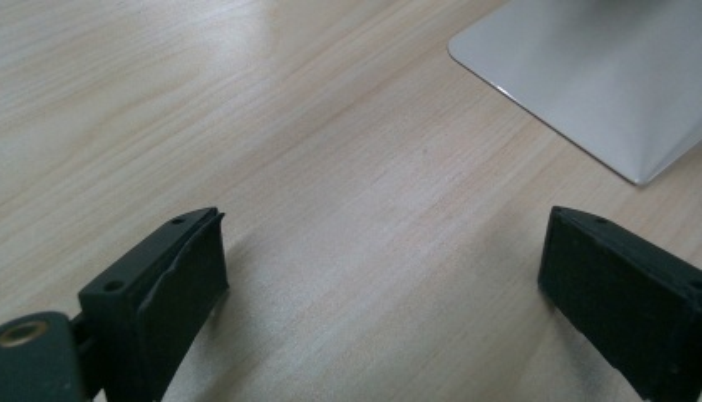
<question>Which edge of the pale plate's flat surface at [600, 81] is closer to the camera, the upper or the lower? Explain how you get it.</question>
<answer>Normal (right, down, forward): (0.02, -0.46, -0.89)
Result: Lower.</answer>
